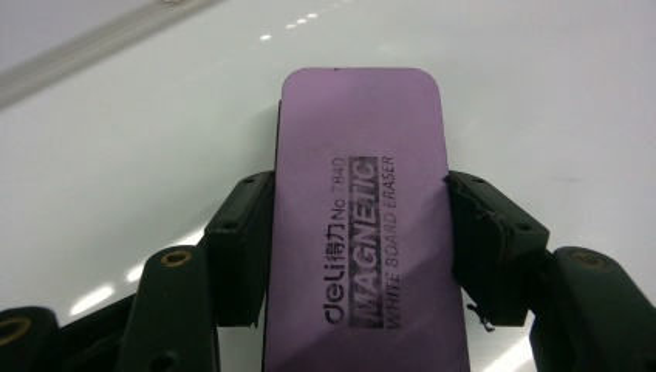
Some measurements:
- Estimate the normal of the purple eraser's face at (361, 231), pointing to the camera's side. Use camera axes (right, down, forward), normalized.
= (-0.01, -0.33, -0.94)
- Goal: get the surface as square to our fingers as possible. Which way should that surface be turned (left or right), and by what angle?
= 0°
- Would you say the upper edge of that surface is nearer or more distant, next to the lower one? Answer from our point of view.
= More distant
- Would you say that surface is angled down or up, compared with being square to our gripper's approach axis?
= Up
